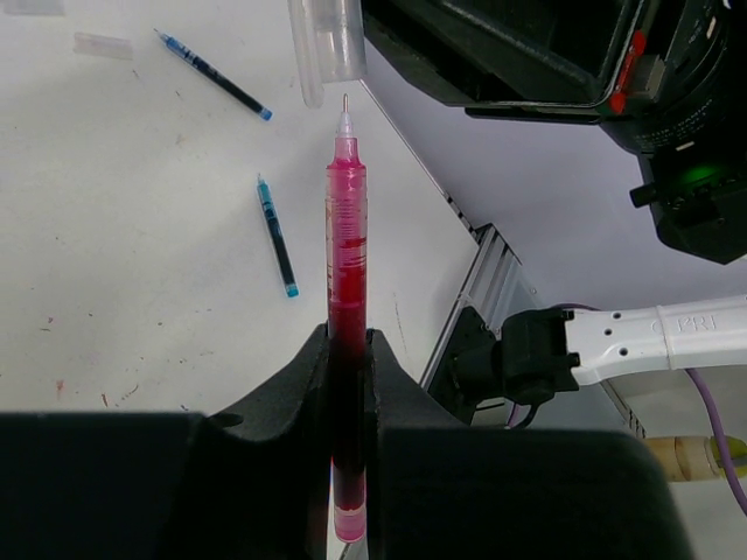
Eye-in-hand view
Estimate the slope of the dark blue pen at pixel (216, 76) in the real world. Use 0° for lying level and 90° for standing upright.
1°
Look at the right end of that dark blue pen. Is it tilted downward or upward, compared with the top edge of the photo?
Down
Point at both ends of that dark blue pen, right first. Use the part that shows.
(270, 117) and (154, 30)
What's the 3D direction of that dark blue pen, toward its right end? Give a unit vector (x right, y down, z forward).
(0.73, 0.45, 0.52)
